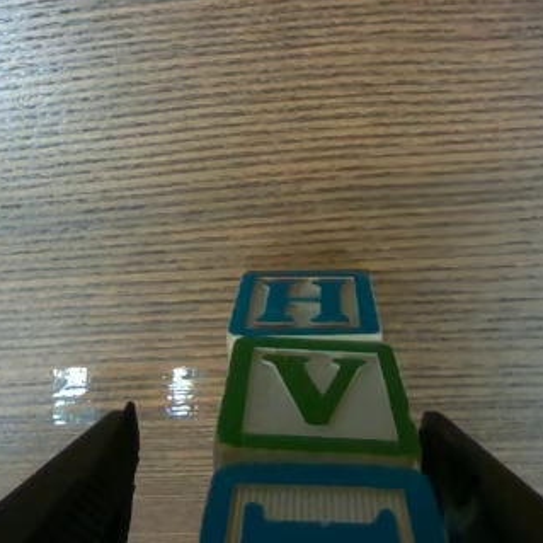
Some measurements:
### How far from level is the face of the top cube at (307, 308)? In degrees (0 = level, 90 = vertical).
88 deg

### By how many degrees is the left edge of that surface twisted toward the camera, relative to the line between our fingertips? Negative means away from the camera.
-2

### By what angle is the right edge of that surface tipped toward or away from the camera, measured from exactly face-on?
0 deg

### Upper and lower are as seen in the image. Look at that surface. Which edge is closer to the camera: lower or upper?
The lower edge

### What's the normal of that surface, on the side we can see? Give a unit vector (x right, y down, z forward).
(-0.03, -0.90, -0.44)

